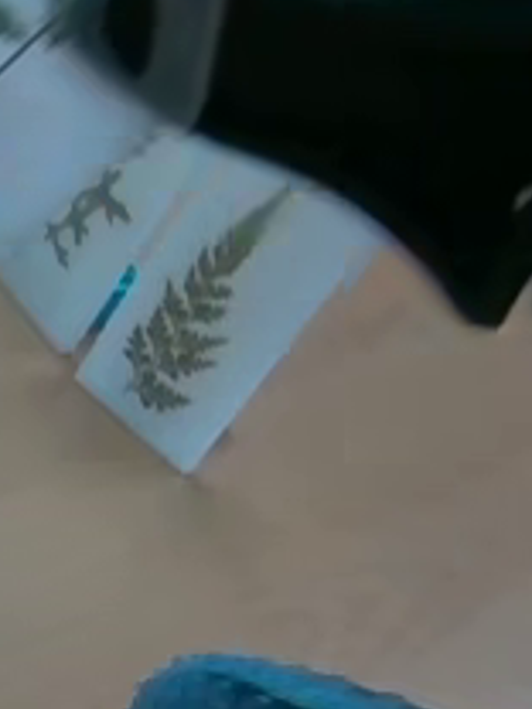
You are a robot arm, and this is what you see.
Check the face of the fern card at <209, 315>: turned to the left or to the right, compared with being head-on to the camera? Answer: left
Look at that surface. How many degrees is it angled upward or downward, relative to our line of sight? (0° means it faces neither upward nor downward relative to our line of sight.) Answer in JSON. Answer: {"direction": "down", "degrees": 7}
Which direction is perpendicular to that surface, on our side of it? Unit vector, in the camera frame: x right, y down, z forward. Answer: (-0.56, 0.12, -0.82)
